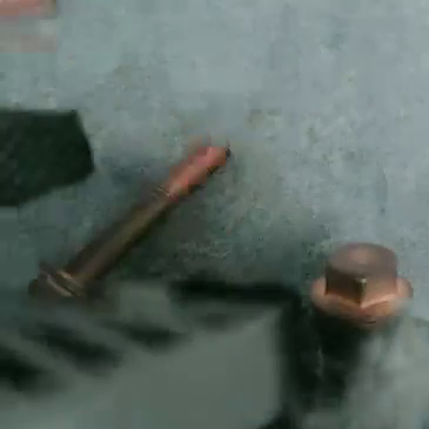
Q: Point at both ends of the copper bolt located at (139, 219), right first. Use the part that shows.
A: (222, 142) and (46, 306)
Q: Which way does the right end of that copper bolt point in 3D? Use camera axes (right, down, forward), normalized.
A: [0.66, -0.70, 0.28]
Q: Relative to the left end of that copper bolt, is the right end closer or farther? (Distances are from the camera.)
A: Farther.
